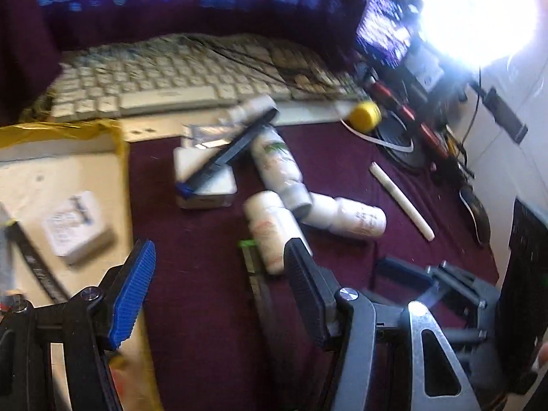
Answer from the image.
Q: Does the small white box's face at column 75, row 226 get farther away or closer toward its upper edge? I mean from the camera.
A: Farther away.
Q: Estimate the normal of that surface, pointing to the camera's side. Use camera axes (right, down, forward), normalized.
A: x=0.33, y=-0.45, z=-0.83
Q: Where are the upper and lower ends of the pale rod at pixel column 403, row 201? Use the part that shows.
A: column 370, row 164 and column 432, row 240
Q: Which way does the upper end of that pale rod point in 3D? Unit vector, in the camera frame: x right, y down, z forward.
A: x=-0.64, y=-0.75, z=0.17
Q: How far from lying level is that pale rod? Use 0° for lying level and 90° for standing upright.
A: 0°.
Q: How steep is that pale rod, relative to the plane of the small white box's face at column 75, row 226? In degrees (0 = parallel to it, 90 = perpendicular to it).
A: 1°.
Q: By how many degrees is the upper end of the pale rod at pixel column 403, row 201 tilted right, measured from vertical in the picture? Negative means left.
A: -39
